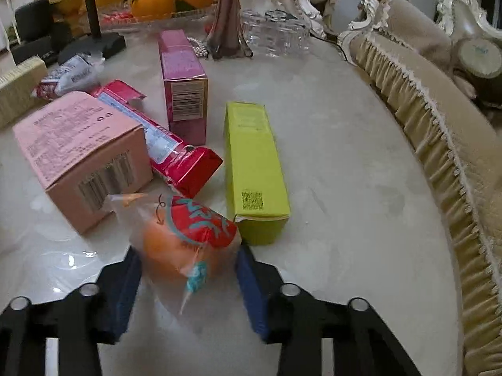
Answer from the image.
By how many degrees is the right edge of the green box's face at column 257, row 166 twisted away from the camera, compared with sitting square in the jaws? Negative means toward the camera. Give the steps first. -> Normal (right, down, forward): x=0.18, y=-0.61, z=-0.77
Line between the fingertips: x=0.97, y=0.00, z=0.25
Result: -1
